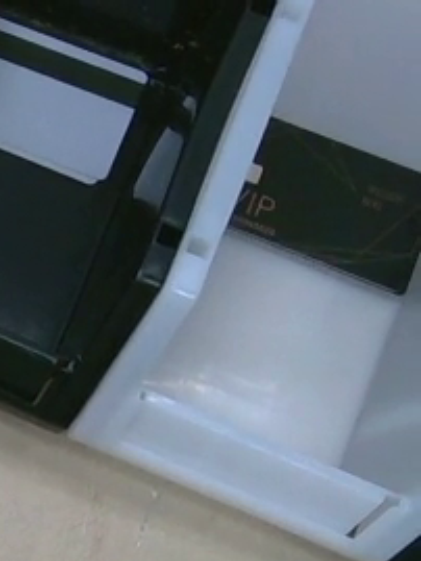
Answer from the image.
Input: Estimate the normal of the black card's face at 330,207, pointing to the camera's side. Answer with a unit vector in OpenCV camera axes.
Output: x=0.43, y=-0.33, z=-0.84
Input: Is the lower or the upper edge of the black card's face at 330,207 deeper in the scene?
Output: the upper edge
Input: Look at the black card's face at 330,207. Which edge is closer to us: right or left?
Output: the left edge
